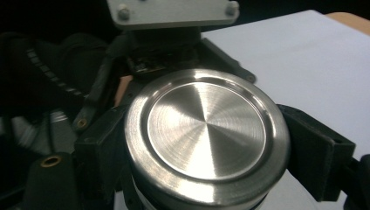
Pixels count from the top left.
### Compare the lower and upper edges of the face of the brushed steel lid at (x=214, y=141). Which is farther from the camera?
upper

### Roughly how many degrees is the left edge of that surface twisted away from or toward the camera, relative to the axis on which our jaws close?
3 degrees toward

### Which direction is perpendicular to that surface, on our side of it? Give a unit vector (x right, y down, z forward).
x=0.06, y=-0.62, z=-0.78

